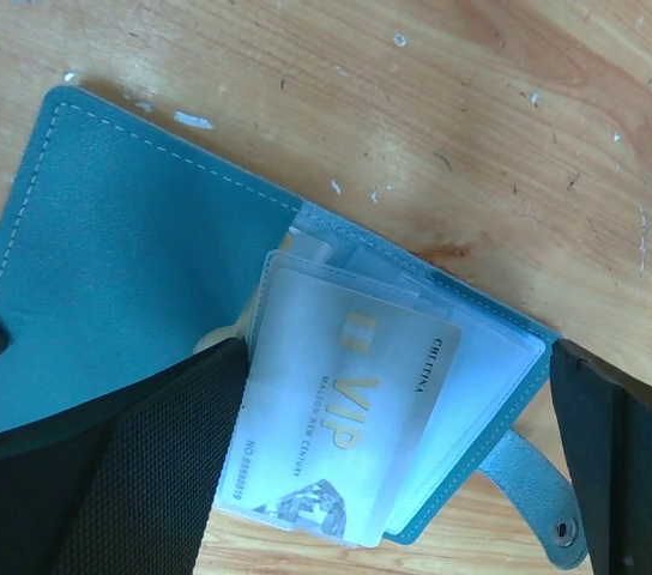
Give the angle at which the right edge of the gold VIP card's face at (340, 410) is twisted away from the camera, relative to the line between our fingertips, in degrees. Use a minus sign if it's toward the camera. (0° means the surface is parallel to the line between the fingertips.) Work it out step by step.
Normal (right, down, forward): [-0.11, 0.35, -0.93]
Line between the fingertips: [0.98, 0.00, -0.18]
Result: 3
